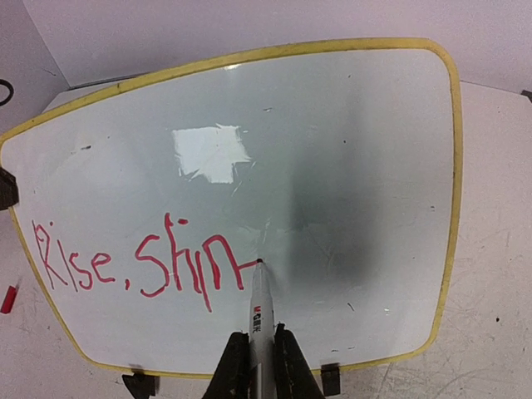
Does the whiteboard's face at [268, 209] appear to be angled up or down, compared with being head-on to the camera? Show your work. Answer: Normal (right, down, forward): x=-0.04, y=0.32, z=-0.95
Result: down
